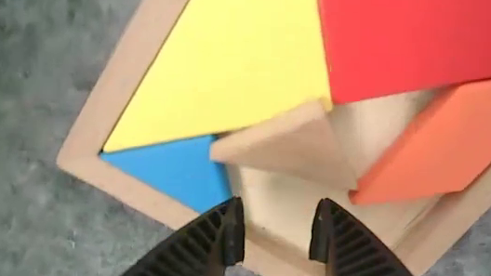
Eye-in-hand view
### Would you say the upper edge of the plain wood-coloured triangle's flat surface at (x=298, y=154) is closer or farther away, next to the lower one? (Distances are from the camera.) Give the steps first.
Normal (right, down, forward): x=-0.06, y=0.59, z=-0.80
Result: closer

